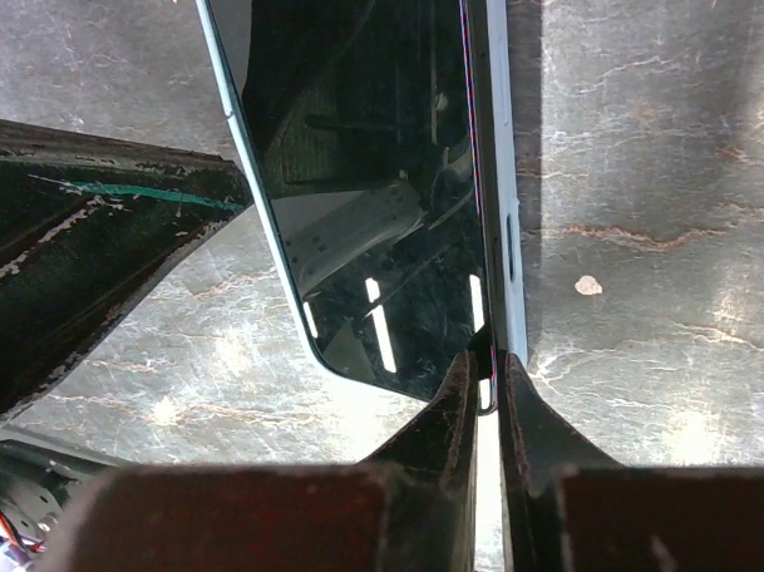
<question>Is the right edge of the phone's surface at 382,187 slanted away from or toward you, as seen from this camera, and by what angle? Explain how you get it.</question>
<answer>Normal (right, down, forward): [-0.36, 0.42, -0.83]
Result: toward by 22 degrees</answer>
